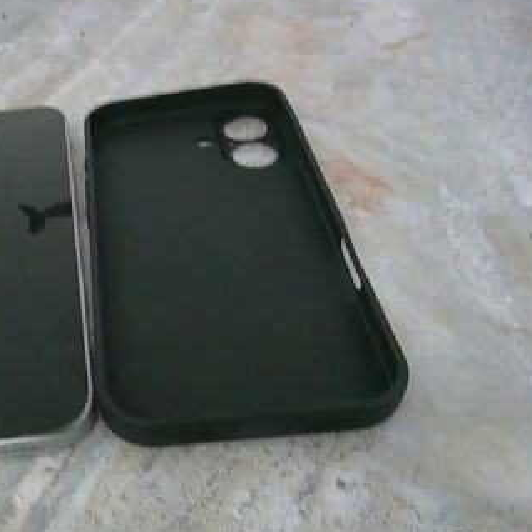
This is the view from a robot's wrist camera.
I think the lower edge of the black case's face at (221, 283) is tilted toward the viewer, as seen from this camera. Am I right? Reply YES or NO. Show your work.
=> Normal (right, down, forward): x=0.12, y=-0.74, z=-0.66
Result: YES
